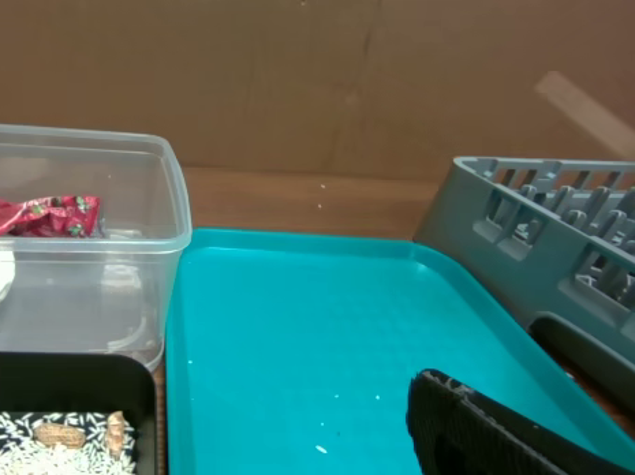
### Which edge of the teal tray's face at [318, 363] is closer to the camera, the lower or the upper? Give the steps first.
Normal (right, down, forward): [0.26, -0.84, -0.47]
Result: Lower.

